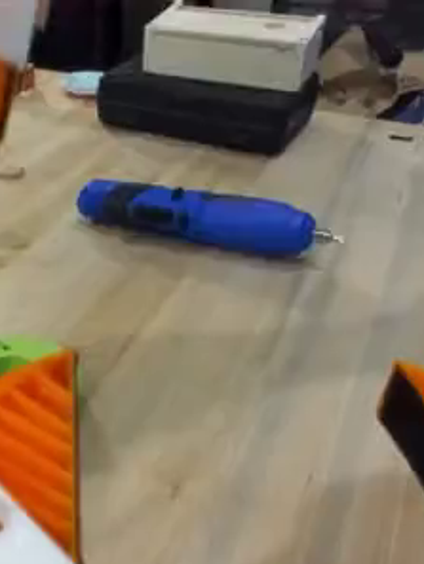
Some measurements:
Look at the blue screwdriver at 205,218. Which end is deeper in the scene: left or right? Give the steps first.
Ends: left 78,196; right 341,242
Axis, right to left (right, down, forward): x=-0.96, y=-0.21, z=0.18
Result: left
